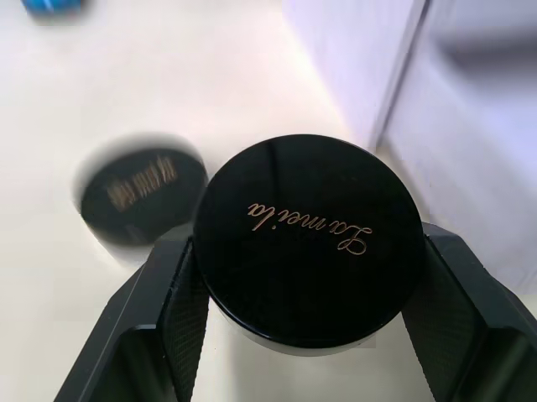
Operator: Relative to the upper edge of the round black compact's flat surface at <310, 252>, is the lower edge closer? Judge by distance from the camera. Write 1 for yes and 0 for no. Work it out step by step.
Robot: Normal (right, down, forward): [0.00, -0.44, -0.90]
Result: 1
